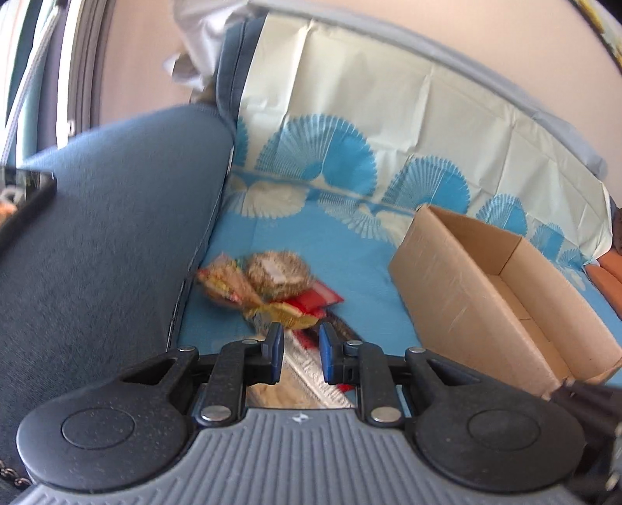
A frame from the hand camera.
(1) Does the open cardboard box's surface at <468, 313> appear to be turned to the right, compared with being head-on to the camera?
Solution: No.
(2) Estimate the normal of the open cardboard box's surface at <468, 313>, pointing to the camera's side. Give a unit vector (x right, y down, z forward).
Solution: [-0.96, -0.15, -0.22]
